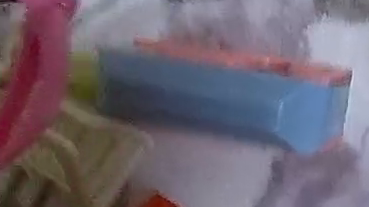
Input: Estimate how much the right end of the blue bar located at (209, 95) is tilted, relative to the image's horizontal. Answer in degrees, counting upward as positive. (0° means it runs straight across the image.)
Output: -8
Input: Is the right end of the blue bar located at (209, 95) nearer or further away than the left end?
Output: nearer
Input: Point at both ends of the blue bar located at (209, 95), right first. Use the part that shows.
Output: (346, 117) and (71, 77)
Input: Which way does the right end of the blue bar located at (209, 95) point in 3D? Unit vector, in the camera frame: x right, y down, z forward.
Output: [0.92, 0.14, -0.38]
